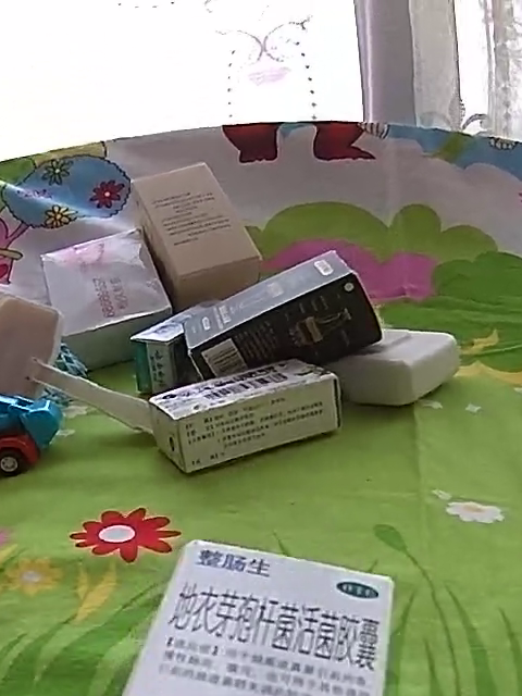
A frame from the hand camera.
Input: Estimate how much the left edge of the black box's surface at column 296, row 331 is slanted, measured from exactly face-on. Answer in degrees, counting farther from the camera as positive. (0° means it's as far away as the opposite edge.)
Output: -12
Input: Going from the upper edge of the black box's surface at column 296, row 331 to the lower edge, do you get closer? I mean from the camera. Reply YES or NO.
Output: NO
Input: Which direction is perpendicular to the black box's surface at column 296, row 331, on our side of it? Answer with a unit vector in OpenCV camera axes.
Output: [0.16, 0.38, -0.91]
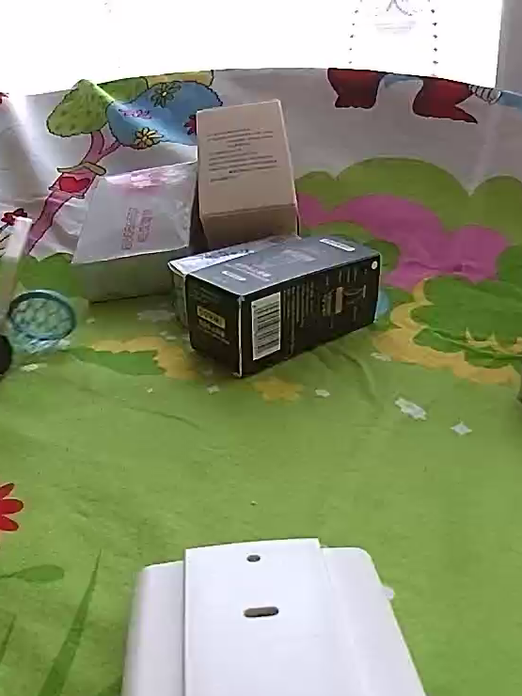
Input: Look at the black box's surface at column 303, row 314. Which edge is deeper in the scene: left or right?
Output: Right.
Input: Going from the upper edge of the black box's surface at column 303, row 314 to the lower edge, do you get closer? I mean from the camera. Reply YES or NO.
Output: NO
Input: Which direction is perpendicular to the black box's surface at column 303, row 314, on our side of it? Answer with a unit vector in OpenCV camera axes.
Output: [0.62, 0.34, -0.71]
